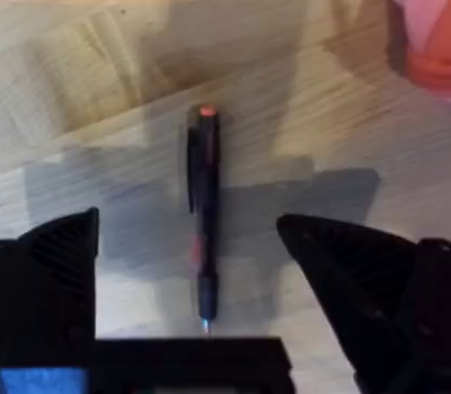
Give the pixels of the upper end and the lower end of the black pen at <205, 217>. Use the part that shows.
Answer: <201, 105> and <210, 333>
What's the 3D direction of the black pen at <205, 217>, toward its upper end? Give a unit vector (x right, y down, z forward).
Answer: x=-0.01, y=-0.90, z=-0.44
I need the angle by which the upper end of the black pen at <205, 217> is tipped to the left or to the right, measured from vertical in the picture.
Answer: to the left by 2 deg
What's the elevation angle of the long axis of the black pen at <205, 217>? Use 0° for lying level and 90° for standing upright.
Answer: 1 deg
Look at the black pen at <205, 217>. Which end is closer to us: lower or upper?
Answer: the upper end
